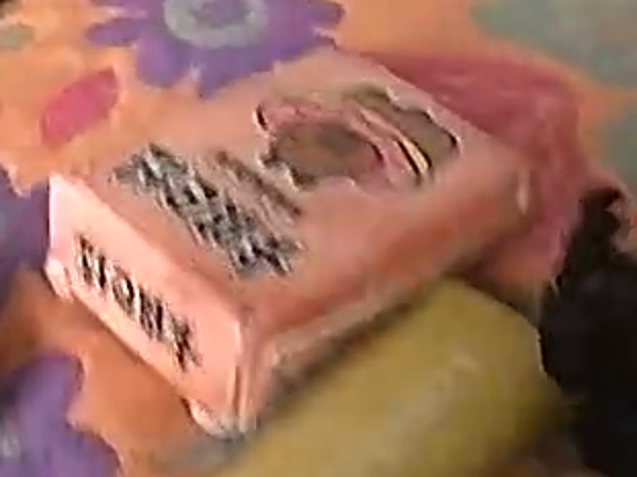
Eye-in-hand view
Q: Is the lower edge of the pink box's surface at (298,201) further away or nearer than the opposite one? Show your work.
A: Normal (right, down, forward): (0.10, -0.75, -0.66)
Result: Nearer
